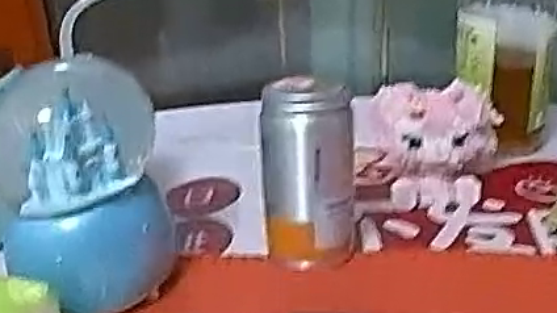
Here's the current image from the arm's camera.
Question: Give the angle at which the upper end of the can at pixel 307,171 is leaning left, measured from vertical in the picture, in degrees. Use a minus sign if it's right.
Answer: 2

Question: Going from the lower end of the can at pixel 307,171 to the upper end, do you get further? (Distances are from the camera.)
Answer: no

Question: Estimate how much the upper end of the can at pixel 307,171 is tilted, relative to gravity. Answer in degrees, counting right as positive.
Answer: 0

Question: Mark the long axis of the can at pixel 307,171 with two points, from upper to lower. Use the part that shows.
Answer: 304,76 and 312,267

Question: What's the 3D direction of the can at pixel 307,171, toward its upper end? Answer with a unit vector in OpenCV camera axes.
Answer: x=-0.07, y=-0.97, z=-0.25

